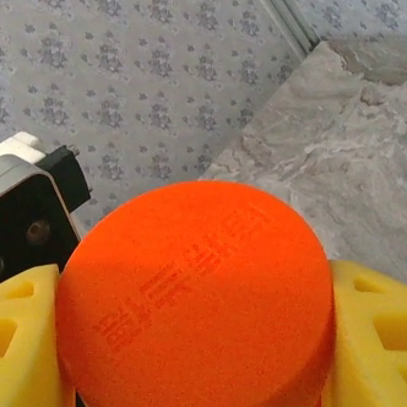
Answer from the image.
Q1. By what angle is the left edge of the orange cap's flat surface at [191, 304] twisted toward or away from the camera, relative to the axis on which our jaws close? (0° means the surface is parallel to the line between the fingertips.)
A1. 4 deg away

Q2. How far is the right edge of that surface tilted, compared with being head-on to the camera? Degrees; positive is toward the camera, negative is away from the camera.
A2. 6

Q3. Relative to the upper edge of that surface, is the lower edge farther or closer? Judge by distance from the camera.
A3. closer

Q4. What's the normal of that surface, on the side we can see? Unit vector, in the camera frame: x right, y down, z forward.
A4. x=-0.07, y=-0.63, z=-0.78

